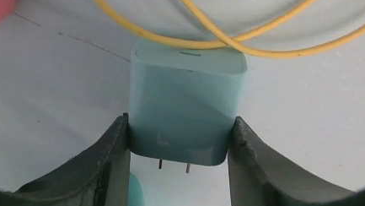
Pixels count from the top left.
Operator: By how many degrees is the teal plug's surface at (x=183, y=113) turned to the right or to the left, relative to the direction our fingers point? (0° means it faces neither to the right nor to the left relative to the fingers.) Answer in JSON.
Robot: {"direction": "left", "degrees": 1}
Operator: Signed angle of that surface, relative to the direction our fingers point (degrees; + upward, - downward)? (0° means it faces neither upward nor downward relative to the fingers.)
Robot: 25
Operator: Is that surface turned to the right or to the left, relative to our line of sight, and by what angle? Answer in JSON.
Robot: {"direction": "left", "degrees": 2}
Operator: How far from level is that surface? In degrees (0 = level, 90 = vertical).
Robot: 1 degree
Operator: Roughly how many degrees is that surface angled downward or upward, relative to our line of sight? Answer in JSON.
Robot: {"direction": "down", "degrees": 30}
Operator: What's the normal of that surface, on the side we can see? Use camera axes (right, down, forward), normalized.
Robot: [-0.03, 0.48, -0.88]
